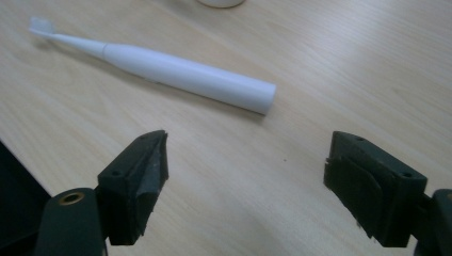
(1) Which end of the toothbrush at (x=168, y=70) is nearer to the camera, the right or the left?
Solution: right
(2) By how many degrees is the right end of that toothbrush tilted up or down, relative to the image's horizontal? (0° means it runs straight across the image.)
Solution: 17 degrees down
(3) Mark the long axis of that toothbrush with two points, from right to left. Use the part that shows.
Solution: (x=272, y=101) and (x=29, y=28)
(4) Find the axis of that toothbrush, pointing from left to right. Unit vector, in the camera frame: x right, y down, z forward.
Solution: [0.94, 0.31, -0.14]
